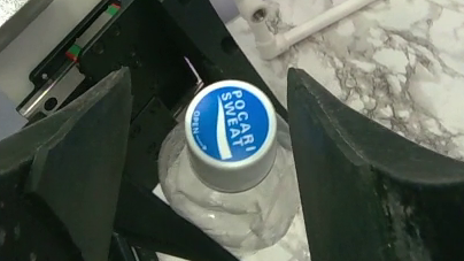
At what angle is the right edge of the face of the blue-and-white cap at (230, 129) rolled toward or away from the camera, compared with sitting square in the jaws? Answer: 2 degrees away.
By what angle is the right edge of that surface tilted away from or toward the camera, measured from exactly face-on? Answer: 2 degrees away.
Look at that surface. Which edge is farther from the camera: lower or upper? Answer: Upper.
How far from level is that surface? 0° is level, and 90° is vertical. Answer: 25 degrees.
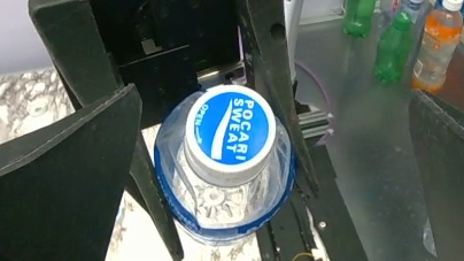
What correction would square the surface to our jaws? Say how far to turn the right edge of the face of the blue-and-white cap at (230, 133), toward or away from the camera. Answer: Turn it 10 degrees toward the camera.
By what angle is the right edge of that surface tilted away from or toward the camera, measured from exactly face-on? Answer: 3 degrees away.
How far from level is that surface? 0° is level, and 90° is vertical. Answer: 17 degrees.
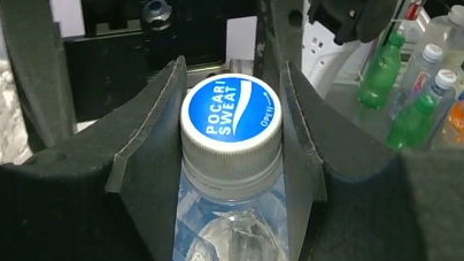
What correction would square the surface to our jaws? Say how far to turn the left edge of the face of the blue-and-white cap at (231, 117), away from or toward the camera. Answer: Turn it 2 degrees away from the camera.
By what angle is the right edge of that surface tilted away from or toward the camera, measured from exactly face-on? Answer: 0 degrees.
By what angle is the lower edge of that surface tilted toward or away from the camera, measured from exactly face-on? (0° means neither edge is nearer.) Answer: 37 degrees toward.
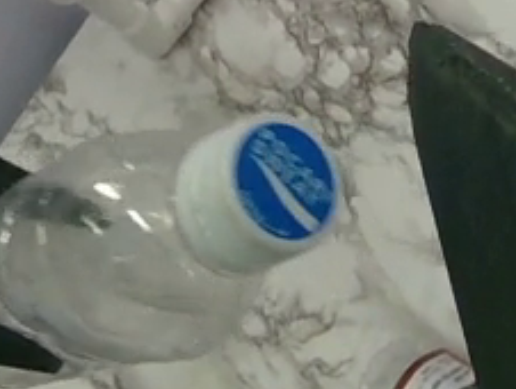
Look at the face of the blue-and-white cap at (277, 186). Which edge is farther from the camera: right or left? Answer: Right.
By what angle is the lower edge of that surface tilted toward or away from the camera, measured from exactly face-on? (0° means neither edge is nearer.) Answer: 10 degrees toward.
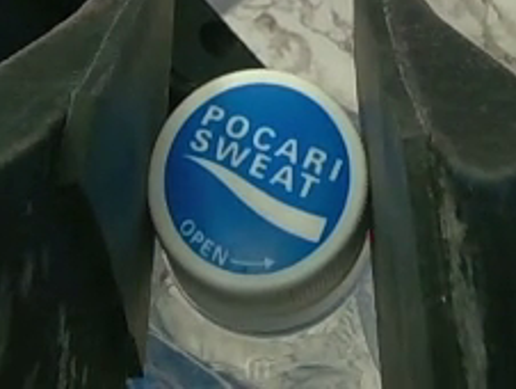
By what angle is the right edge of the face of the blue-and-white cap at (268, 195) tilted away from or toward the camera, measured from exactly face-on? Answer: 5 degrees toward.
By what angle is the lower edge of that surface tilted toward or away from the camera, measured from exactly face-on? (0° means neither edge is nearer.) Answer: 14 degrees toward.
